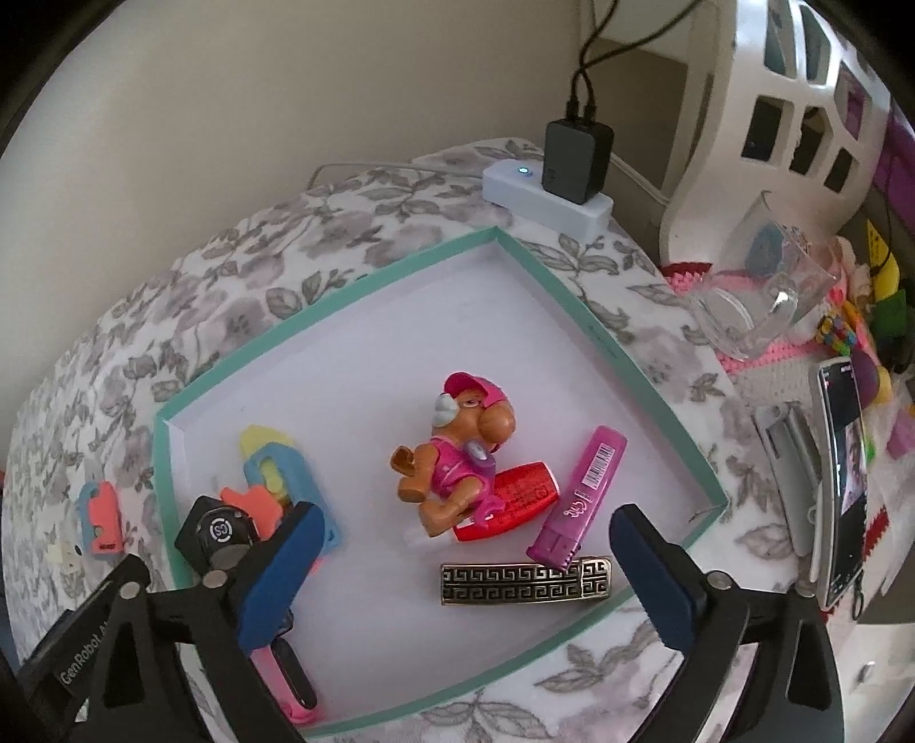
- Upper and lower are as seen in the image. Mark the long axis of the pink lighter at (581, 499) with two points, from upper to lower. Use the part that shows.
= (613, 429) and (545, 566)
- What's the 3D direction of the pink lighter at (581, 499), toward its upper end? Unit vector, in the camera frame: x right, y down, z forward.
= (0.56, -0.63, 0.54)
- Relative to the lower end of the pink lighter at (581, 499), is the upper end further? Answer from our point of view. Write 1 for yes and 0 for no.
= 1
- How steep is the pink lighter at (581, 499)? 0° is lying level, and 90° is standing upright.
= 11°
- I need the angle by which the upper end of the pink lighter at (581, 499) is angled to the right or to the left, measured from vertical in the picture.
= Right by 26°
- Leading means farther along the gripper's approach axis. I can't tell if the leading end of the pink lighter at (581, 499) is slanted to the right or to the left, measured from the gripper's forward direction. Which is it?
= Right
